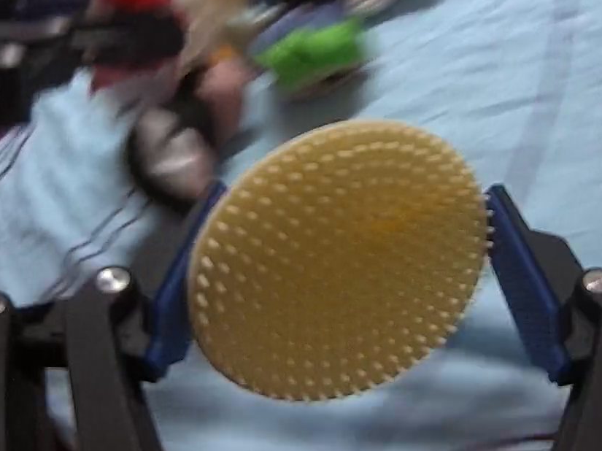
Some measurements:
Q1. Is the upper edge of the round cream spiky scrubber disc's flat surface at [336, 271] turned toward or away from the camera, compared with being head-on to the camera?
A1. toward the camera

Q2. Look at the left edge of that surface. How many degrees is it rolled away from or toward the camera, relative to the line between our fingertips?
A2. 22° toward the camera

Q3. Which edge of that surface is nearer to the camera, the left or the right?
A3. the left edge

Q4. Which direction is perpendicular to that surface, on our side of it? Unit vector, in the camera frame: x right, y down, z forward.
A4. x=0.26, y=0.24, z=-0.93

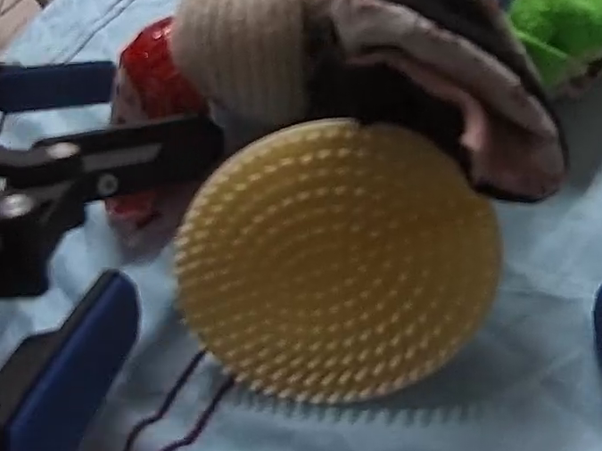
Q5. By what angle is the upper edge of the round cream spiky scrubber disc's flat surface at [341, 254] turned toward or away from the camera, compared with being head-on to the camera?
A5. 15° toward the camera

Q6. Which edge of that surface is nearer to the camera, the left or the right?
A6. the right edge

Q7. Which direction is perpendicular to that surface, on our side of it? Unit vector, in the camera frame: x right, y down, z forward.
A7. x=-0.22, y=0.21, z=-0.95

